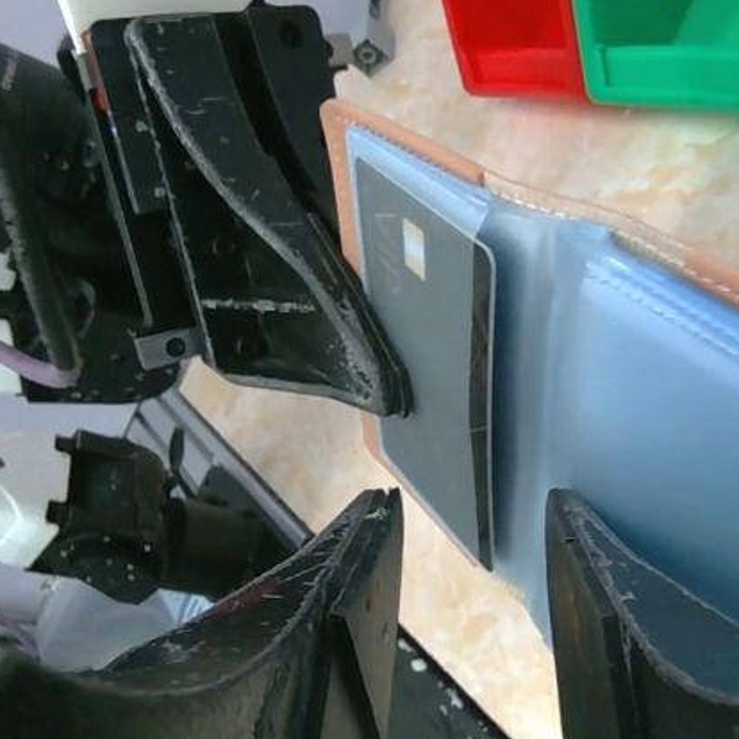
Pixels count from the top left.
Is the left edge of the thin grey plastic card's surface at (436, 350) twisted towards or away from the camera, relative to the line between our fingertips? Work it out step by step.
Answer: Normal (right, down, forward): x=-0.88, y=0.31, z=-0.35
Line between the fingertips: x=0.99, y=0.00, z=-0.14
Result: Away from the camera
